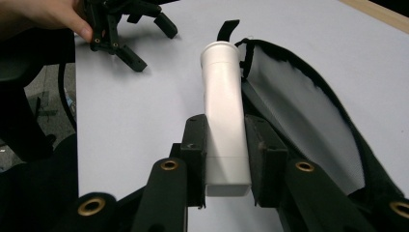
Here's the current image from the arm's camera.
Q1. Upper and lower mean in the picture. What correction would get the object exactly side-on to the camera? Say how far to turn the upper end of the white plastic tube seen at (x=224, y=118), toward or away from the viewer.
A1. turn it toward the viewer by 36 degrees

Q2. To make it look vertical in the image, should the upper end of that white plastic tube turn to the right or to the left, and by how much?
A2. turn it right by 3 degrees

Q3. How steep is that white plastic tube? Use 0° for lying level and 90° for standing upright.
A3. 7 degrees

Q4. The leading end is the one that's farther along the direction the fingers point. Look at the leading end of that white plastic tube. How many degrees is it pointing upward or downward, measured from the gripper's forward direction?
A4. up by 40 degrees

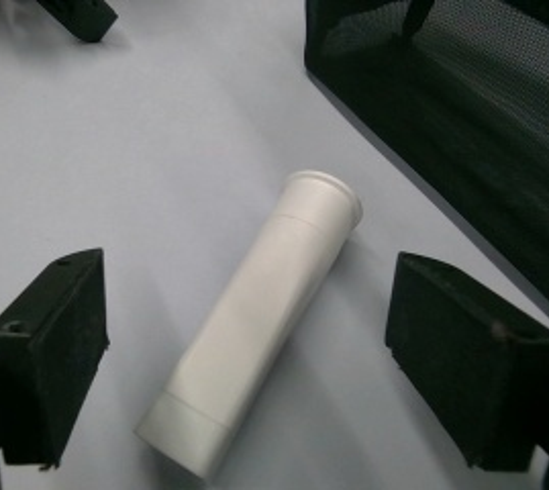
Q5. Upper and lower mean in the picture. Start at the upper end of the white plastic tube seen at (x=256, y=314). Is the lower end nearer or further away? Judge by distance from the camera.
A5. nearer

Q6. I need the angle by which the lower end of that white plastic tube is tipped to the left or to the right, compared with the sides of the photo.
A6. left by 30 degrees

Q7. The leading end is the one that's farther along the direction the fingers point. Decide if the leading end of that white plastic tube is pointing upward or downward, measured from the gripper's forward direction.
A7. up

